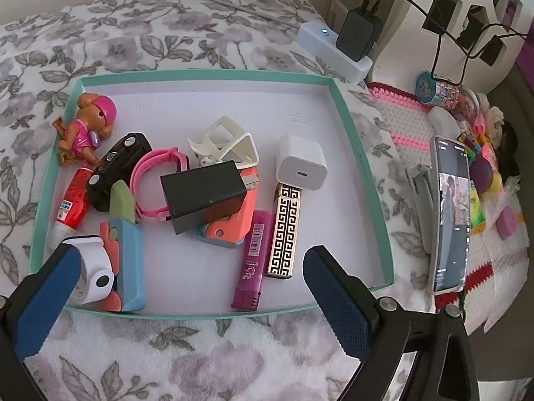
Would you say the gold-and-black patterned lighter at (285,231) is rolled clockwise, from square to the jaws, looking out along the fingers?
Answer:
Yes.
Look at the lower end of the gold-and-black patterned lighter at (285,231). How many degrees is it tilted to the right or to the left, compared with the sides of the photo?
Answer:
To the left by 7°.
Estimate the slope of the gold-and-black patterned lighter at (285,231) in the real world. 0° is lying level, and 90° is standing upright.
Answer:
2°.
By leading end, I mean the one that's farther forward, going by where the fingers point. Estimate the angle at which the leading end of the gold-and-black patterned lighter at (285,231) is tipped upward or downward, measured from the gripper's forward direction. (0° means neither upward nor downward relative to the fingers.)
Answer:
Upward by 48°.
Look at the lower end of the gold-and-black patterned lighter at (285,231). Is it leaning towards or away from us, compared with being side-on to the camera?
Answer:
Towards us.
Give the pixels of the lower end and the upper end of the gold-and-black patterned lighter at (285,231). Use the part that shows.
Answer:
(278,279) and (290,183)
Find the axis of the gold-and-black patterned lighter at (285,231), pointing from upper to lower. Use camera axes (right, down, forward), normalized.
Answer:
x=-0.12, y=0.92, z=-0.38
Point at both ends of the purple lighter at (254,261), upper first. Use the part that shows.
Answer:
(264,210) and (243,311)
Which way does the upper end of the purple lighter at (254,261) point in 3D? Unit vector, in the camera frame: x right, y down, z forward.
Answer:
x=0.13, y=-0.91, z=0.38
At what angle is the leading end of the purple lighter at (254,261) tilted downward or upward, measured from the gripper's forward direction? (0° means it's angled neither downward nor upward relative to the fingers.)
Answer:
Upward by 48°.
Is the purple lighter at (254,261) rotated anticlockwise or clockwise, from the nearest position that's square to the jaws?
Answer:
Clockwise.
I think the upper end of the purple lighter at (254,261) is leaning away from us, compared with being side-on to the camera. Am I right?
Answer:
Yes.
